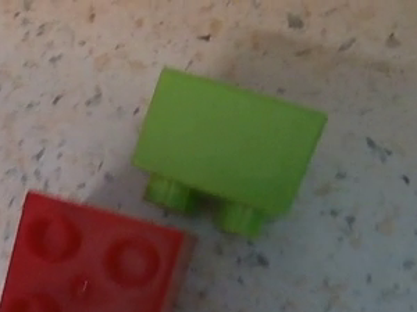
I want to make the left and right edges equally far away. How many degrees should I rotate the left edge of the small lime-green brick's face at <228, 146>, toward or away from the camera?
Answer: Turn it toward the camera by 2 degrees
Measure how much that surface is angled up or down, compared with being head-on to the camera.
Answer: Up by 9 degrees
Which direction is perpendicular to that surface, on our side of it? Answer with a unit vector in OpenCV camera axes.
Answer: (-0.07, -0.15, -0.99)
